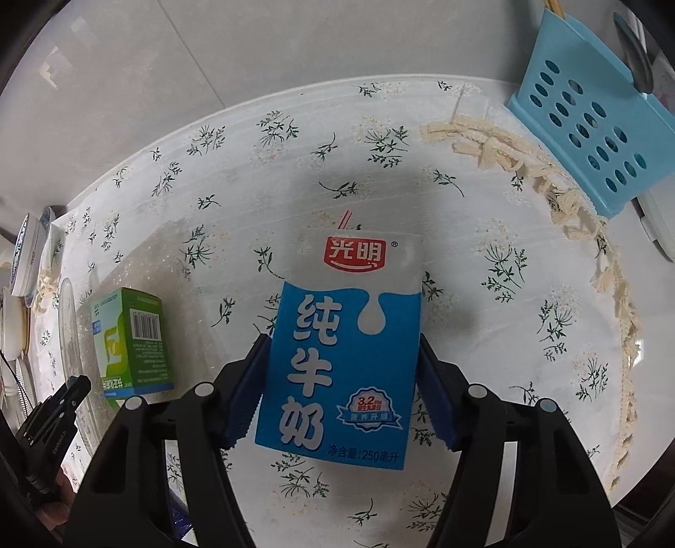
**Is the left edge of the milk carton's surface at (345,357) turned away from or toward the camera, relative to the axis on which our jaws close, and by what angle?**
6 deg away from the camera

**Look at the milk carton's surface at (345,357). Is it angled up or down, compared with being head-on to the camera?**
up

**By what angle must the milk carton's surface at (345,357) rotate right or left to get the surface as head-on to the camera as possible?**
turn it 5 deg right

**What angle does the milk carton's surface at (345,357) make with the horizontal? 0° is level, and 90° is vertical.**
15 deg

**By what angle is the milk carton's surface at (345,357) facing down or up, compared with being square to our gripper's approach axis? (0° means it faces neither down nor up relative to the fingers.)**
42 deg up

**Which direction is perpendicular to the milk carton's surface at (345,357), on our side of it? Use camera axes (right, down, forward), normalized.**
[-0.12, -0.46, -0.88]

